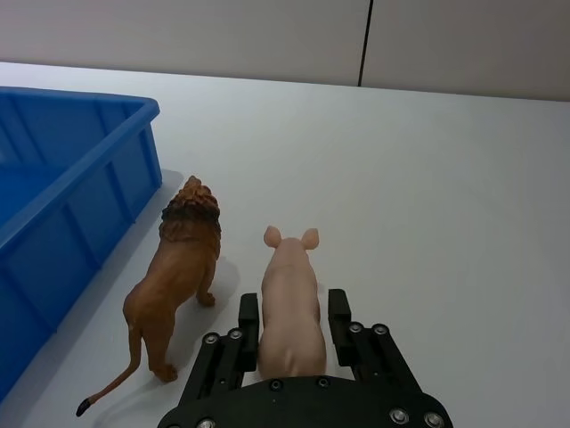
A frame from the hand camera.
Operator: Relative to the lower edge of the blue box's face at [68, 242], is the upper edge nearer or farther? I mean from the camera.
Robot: Nearer
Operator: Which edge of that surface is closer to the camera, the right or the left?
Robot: Left
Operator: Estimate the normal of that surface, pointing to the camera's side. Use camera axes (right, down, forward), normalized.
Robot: x=0.98, y=0.17, z=-0.03
